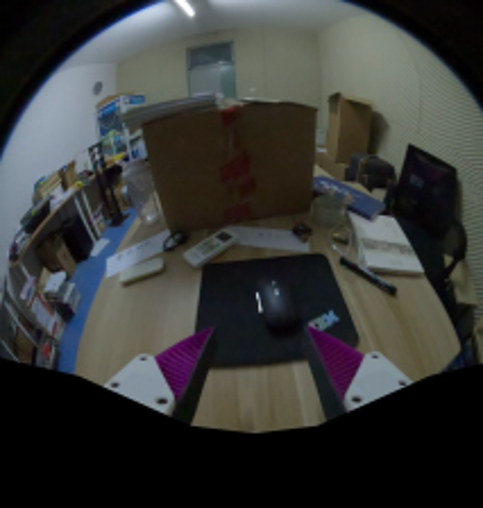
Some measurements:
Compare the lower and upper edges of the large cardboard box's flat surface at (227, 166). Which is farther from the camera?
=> lower
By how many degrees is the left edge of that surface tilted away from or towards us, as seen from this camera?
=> towards by 8 deg
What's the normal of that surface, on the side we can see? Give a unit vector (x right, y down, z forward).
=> x=0.19, y=0.64, z=-0.74
